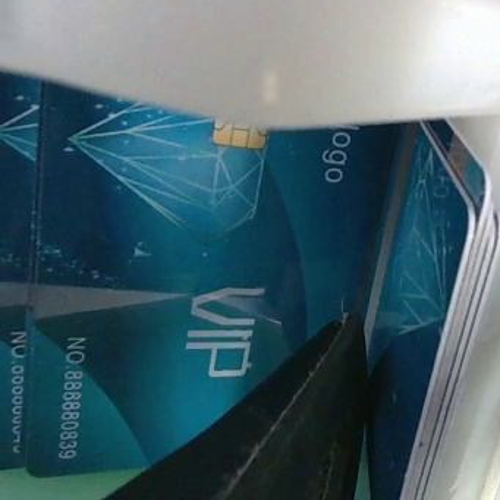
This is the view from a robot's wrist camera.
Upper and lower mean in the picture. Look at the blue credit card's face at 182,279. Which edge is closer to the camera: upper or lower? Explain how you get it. Normal (right, down, forward): (-0.09, 0.41, -0.91)
Result: the upper edge
